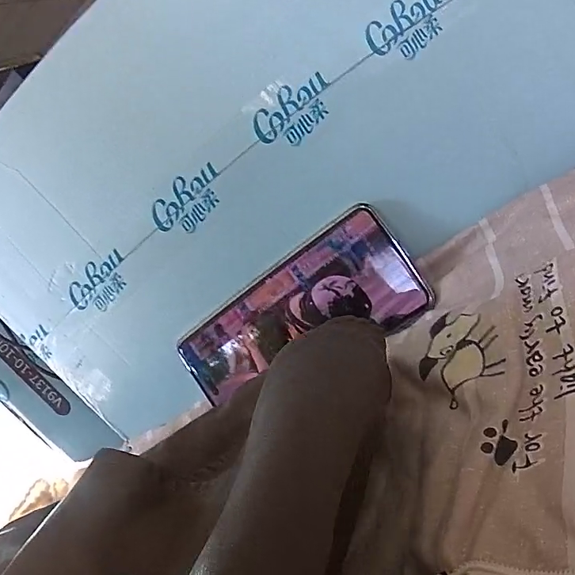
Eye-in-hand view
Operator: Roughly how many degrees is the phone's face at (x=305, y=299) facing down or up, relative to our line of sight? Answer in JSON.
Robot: {"direction": "down", "degrees": 1}
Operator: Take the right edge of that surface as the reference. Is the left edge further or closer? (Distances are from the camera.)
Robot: further
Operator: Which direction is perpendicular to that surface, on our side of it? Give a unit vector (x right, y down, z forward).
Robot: [-0.33, 0.01, -0.94]
